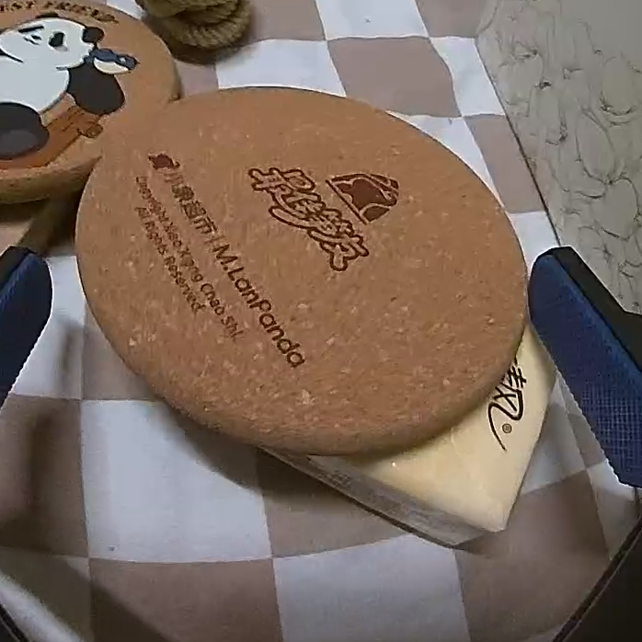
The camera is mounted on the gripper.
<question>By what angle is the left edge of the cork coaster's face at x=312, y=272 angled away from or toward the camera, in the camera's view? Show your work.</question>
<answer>Normal (right, down, forward): x=0.14, y=-0.39, z=-0.91
Result: toward by 8°</answer>
